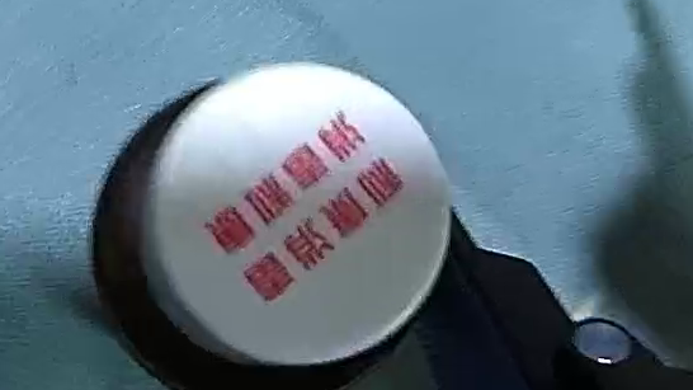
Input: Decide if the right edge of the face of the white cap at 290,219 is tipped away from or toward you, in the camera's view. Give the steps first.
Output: Normal (right, down, forward): x=0.30, y=-0.20, z=-0.93
Result: away
